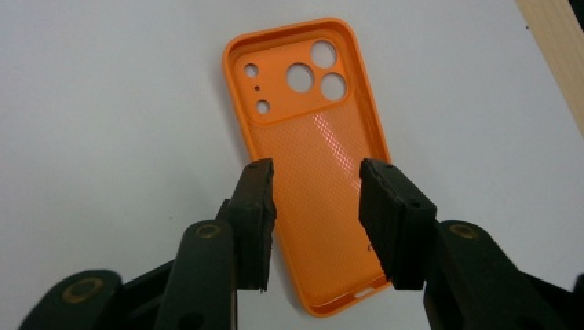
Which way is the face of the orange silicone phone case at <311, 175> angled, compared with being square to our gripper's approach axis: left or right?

right

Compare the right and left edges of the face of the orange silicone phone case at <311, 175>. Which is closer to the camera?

the left edge

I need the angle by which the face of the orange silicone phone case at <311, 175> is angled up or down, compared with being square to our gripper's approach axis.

up by 20 degrees

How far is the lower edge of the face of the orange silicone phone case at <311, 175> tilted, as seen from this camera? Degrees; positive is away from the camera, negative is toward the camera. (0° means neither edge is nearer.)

0

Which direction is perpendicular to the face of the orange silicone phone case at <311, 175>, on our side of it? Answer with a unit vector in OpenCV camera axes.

(0.26, -0.04, -0.96)

